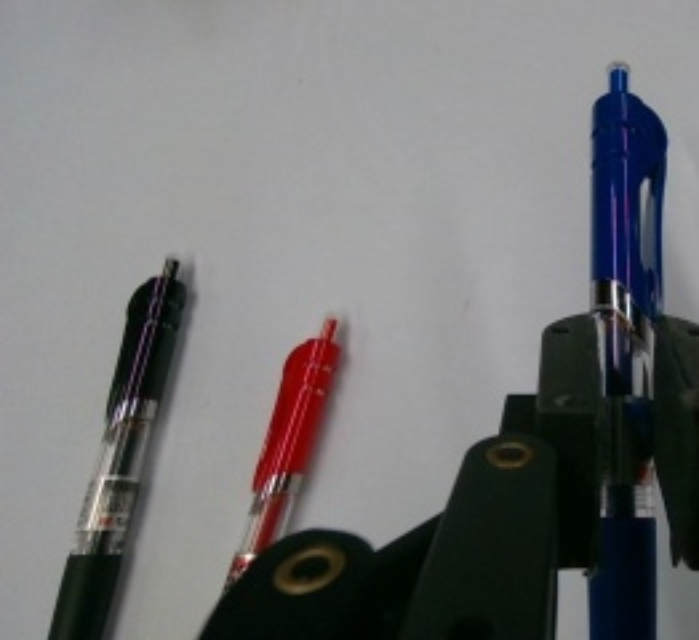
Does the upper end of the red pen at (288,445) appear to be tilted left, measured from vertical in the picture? no
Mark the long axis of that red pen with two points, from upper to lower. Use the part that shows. (325,316) and (245,592)
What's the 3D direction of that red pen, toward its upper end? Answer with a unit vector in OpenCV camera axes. [0.24, -0.94, 0.26]
